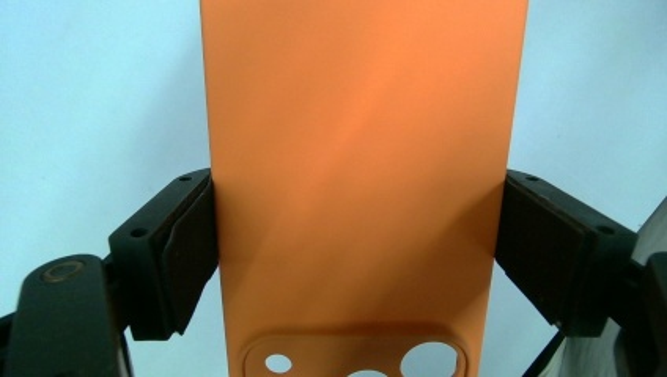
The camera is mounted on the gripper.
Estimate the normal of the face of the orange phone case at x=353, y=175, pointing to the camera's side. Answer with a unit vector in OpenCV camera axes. [0.02, 0.24, -0.97]
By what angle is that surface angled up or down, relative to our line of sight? 12° down
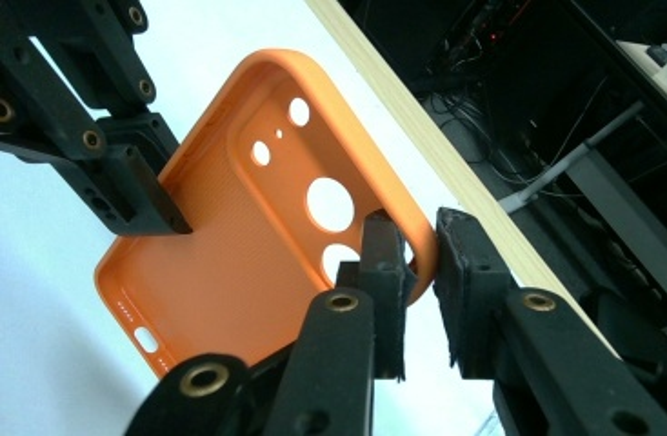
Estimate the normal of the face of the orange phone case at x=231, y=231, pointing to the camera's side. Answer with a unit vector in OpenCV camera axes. [-0.45, 0.31, -0.83]
